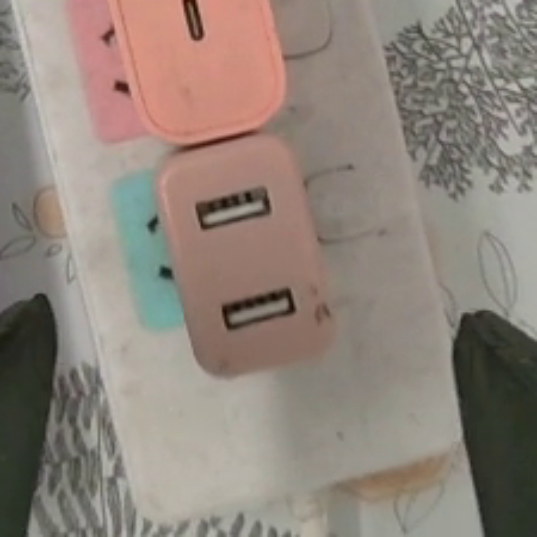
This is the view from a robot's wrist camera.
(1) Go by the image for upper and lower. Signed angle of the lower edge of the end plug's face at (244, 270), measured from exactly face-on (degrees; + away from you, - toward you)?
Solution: 7
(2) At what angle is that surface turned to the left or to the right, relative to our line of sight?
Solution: 5 degrees to the right
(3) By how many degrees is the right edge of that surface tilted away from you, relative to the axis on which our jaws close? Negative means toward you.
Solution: 6
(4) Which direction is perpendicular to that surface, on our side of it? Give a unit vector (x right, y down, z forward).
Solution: (0.11, 0.12, -0.99)
